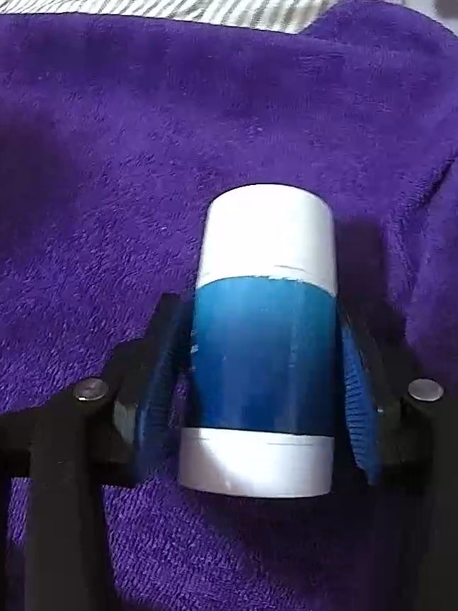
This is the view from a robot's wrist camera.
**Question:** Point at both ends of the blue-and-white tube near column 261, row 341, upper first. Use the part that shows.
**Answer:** column 266, row 184 and column 256, row 497

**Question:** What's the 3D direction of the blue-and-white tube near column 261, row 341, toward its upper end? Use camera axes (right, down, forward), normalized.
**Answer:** (0.06, -0.94, 0.33)

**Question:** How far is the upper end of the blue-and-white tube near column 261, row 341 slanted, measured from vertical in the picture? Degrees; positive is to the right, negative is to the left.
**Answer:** 2

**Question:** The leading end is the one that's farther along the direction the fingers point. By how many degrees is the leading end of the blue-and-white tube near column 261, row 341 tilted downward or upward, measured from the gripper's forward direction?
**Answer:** up by 41 degrees

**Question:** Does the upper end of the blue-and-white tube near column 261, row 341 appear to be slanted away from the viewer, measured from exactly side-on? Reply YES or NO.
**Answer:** YES

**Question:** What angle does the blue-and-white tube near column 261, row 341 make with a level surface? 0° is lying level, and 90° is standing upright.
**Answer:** 1 degree

